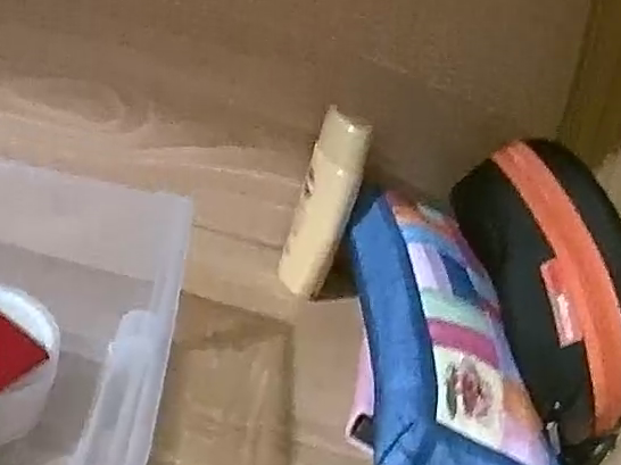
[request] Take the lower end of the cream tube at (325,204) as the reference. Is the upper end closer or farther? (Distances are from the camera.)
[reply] Closer
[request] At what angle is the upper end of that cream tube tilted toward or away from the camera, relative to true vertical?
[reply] 2 degrees toward the camera
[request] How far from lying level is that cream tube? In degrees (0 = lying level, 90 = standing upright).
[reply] 88 degrees
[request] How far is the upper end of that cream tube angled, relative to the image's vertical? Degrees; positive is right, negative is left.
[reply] 19
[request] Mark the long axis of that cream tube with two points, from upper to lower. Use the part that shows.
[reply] (352,115) and (292,292)
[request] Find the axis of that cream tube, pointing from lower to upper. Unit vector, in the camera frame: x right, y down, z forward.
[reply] (0.34, -0.83, -0.45)
